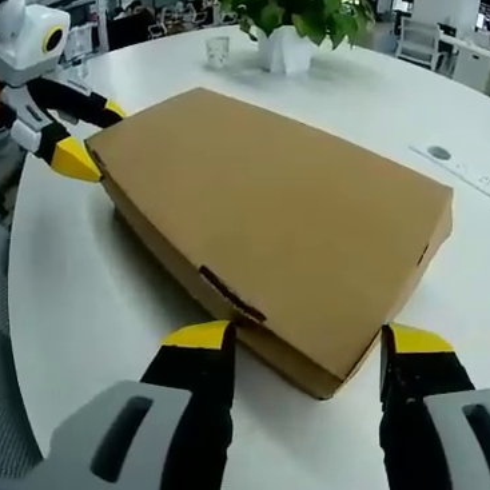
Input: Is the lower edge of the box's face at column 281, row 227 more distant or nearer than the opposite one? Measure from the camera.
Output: Nearer.
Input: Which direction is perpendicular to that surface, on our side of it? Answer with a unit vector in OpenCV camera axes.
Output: x=-0.09, y=-0.62, z=-0.78
